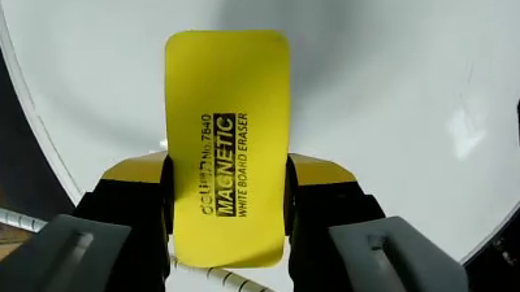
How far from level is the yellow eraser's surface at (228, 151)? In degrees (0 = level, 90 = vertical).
6 deg

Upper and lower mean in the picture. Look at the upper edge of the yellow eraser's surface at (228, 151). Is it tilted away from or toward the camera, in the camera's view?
toward

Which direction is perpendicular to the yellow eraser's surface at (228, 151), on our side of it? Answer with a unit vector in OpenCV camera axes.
x=0.07, y=0.27, z=-0.96

